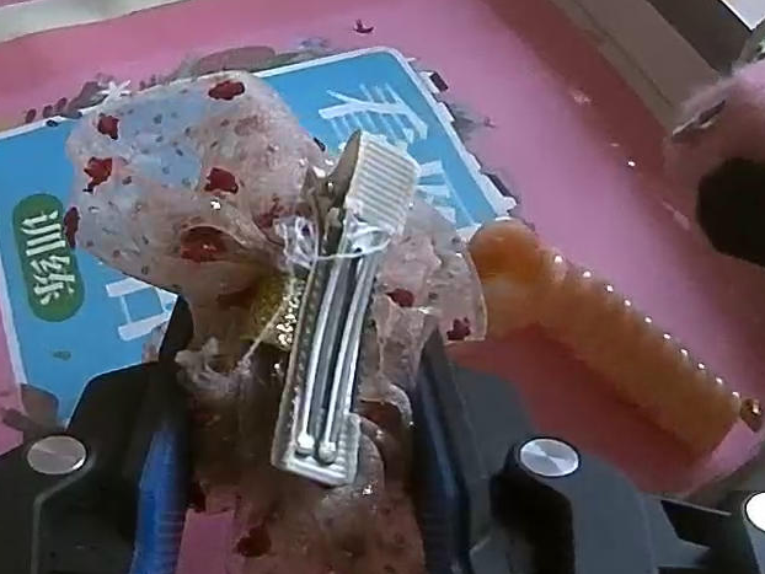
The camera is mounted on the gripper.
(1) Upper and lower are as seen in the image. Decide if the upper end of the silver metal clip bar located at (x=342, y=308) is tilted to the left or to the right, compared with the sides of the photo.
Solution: right
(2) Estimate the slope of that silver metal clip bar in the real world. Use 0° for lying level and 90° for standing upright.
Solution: 6 deg
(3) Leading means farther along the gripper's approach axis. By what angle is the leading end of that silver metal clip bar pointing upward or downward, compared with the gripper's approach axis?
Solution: up by 38 deg
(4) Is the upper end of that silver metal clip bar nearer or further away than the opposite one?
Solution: further away
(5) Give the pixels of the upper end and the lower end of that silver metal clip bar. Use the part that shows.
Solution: (x=383, y=135) and (x=297, y=480)
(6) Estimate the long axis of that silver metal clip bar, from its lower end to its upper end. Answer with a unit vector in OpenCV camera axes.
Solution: [0.19, -0.88, 0.43]
